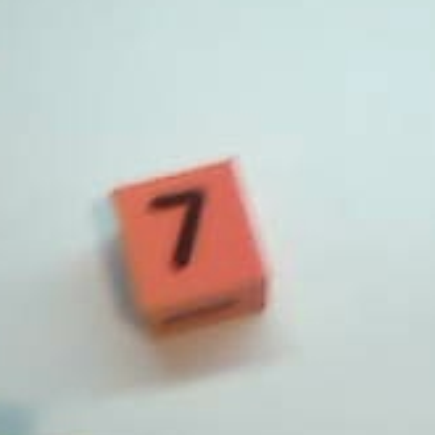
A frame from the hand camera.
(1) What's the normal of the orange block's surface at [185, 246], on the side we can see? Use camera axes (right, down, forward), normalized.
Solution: [-0.03, -0.31, -0.95]
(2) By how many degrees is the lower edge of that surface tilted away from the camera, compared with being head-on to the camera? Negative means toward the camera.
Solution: -17
